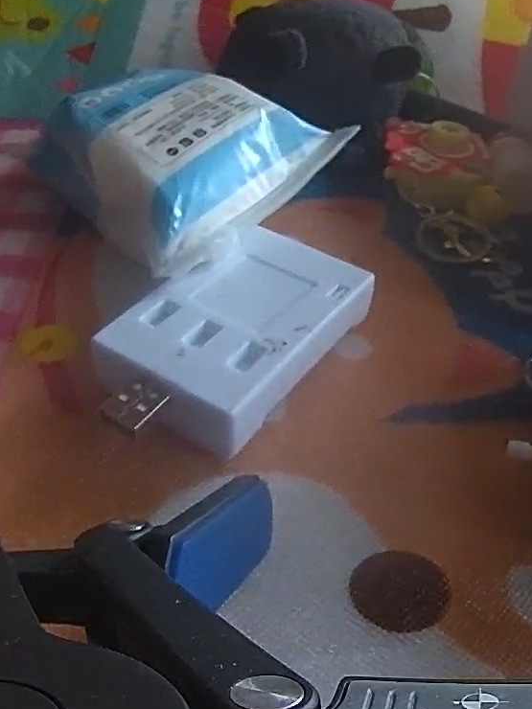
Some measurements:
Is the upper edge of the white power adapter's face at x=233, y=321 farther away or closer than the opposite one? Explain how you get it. Normal (right, down, forward): (0.06, -0.75, -0.66)
Result: Farther away.
